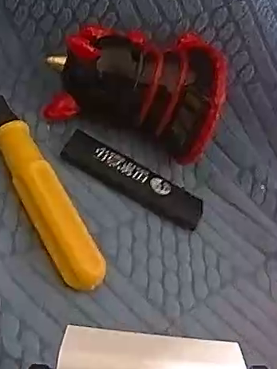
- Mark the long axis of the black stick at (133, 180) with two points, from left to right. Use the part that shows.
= (66, 141) and (200, 221)
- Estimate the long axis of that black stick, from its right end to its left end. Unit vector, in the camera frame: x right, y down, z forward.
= x=-0.86, y=-0.51, z=-0.06
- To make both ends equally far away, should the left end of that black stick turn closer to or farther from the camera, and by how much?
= turn it 3 degrees farther from the camera
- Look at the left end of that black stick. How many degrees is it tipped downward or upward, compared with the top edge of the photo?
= 31 degrees up
